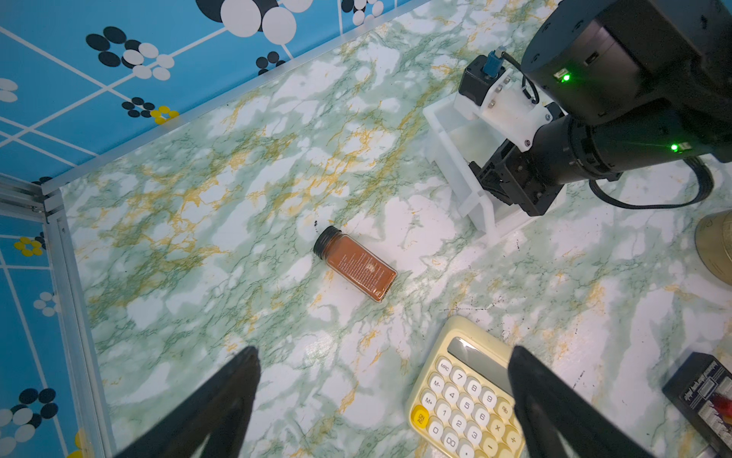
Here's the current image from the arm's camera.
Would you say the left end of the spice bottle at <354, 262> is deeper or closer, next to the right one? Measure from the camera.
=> Deeper
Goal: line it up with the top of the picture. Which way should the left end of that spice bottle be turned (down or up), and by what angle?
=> Turn it down by 39 deg
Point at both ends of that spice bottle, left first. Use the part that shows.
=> <320, 235> and <388, 289>
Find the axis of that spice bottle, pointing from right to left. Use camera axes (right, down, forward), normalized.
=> (-0.80, -0.57, 0.21)
